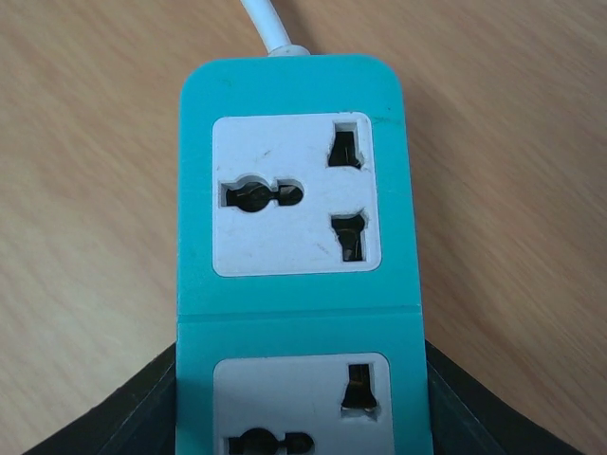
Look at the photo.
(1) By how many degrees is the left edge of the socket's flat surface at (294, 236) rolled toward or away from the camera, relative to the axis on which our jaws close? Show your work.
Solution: Normal (right, down, forward): [0.00, -0.21, -0.98]
Line between the fingertips: [1.00, 0.00, 0.00]
Result: 0°.
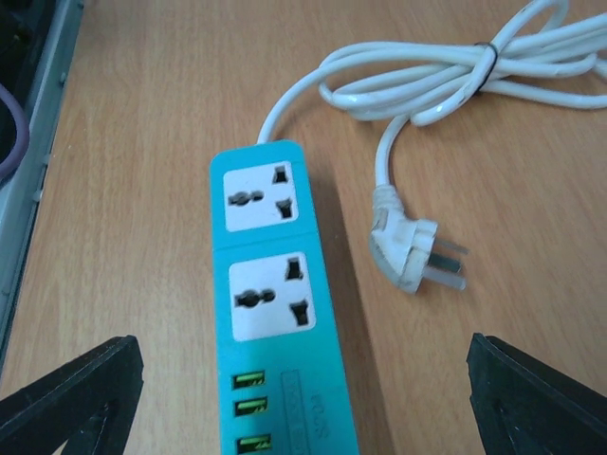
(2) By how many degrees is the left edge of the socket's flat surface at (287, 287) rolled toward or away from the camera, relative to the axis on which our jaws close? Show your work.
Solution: Normal (right, down, forward): [-0.07, -0.45, -0.89]
Line between the fingertips: [1.00, 0.00, 0.00]
Result: Away by 4°.
